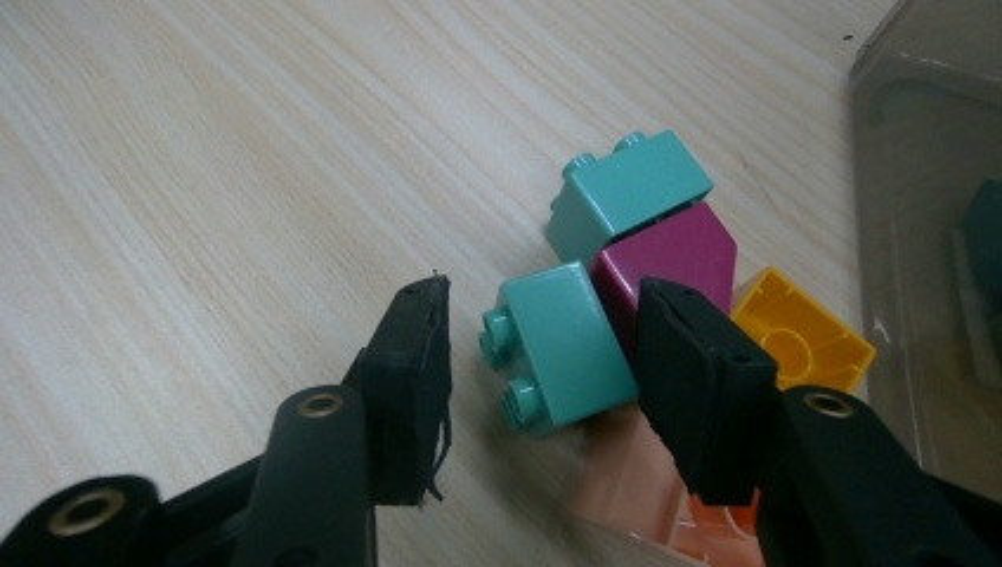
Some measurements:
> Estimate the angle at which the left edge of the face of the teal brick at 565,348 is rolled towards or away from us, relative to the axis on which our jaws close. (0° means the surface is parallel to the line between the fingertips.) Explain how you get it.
Normal (right, down, forward): [0.11, -0.34, -0.93]
Line between the fingertips: [1.00, 0.01, 0.01]
Result: 6 degrees towards
